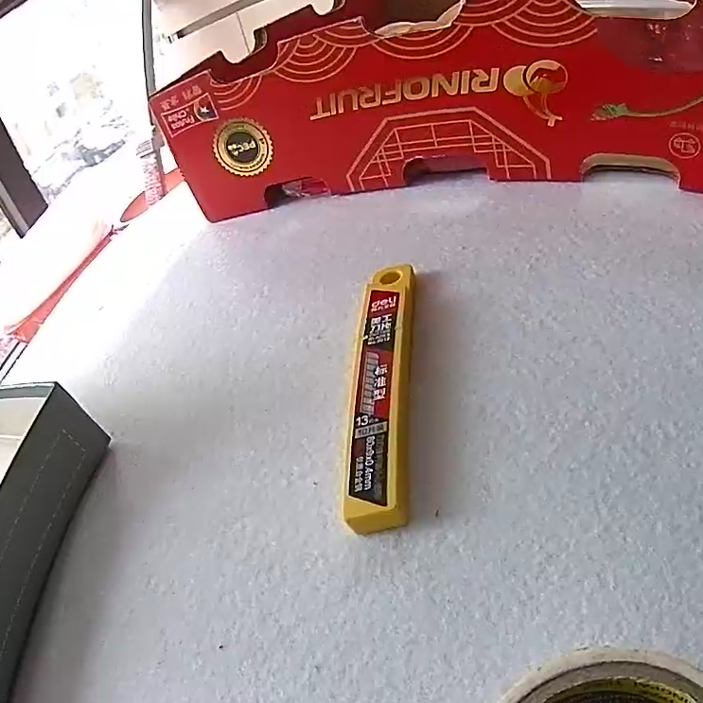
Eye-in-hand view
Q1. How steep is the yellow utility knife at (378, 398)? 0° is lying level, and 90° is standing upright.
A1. 0 degrees

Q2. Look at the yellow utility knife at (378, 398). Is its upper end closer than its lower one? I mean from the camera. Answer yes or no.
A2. no

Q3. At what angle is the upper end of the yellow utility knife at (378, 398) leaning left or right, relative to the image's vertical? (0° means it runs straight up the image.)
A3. right by 4 degrees

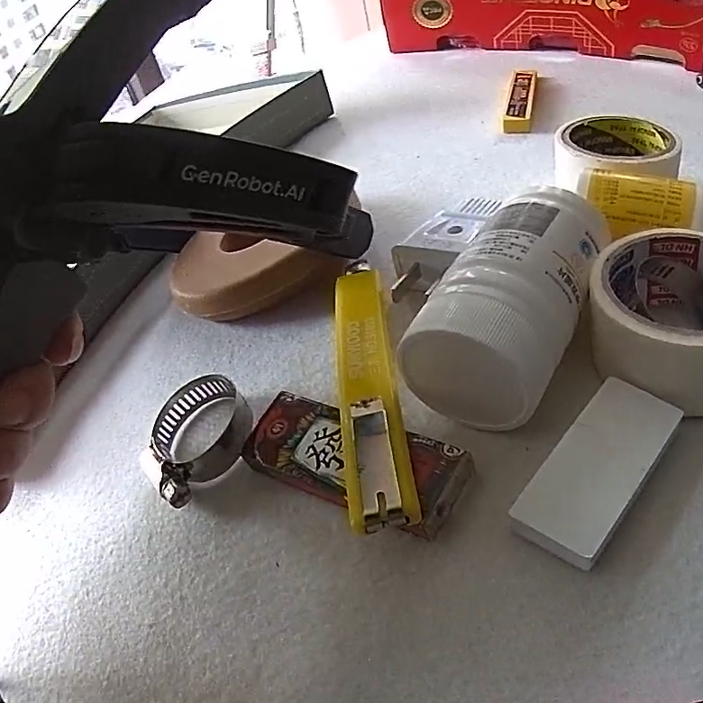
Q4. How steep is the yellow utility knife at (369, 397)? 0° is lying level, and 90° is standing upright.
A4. 4 degrees

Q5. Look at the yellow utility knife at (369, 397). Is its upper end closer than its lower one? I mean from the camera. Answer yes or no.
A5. no

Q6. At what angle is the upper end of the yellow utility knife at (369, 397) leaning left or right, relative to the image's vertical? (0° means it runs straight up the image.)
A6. left by 6 degrees

